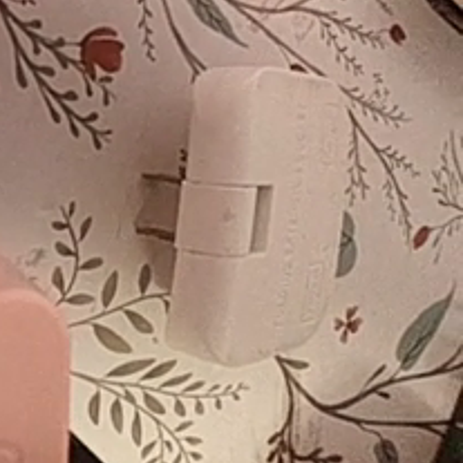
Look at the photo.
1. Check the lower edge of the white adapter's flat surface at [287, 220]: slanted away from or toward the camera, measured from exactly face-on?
Away from the camera
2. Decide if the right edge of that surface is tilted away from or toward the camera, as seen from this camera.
Away from the camera
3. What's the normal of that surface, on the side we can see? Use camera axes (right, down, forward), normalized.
x=0.81, y=0.15, z=-0.56
